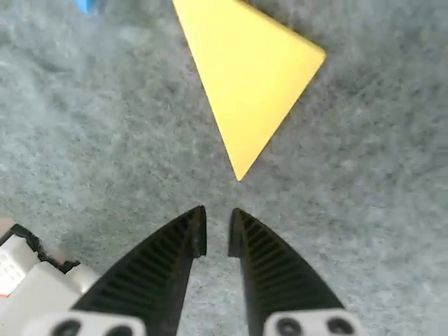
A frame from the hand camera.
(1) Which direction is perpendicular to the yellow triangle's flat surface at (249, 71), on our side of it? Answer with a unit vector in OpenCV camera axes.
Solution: x=-0.23, y=0.53, z=-0.82
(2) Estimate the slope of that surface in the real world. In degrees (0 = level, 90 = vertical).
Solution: 2°
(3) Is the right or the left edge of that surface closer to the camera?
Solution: right
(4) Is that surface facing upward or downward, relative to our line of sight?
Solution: down
